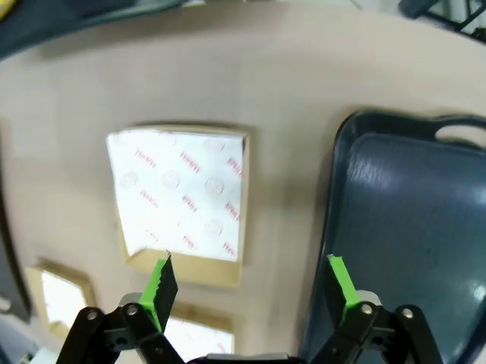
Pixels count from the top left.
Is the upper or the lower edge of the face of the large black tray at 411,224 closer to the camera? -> upper
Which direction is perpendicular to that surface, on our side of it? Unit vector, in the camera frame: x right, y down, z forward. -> (-0.16, 0.21, -0.97)
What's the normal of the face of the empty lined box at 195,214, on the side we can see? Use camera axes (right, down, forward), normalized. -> (-0.16, 0.22, -0.96)
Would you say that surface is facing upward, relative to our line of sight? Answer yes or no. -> no
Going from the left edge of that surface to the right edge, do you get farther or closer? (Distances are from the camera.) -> closer
